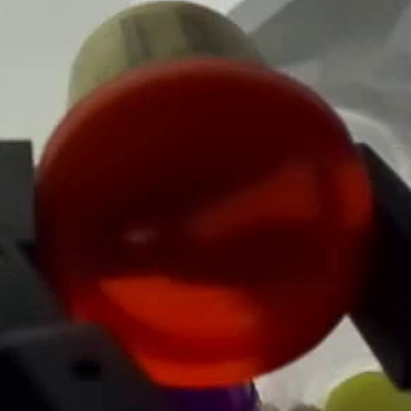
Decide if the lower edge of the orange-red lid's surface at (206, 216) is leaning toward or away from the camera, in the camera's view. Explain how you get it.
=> Normal (right, down, forward): [0.11, 0.31, -0.95]
Result: away from the camera
